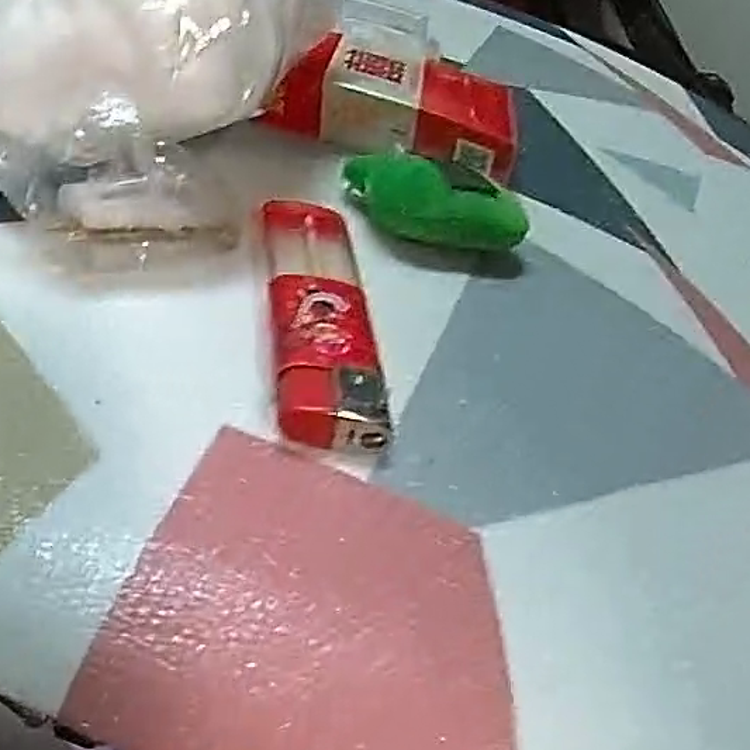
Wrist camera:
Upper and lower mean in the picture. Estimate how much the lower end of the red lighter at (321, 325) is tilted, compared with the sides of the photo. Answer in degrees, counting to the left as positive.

-10

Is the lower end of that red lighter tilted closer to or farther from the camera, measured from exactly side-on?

Closer

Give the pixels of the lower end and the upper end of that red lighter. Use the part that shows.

(339, 453) and (295, 199)

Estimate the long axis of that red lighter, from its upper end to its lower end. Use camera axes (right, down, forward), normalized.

x=0.10, y=0.64, z=-0.76

